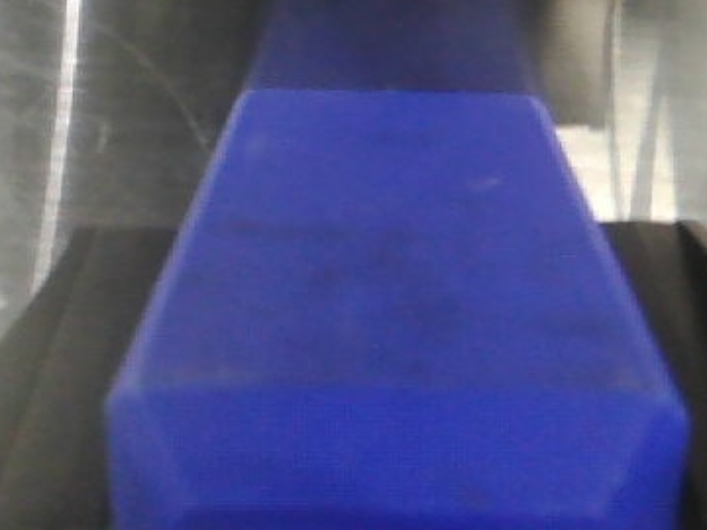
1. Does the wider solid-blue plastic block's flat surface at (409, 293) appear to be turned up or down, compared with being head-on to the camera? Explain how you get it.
Normal (right, down, forward): [0.00, -0.85, -0.52]
Result: Up.
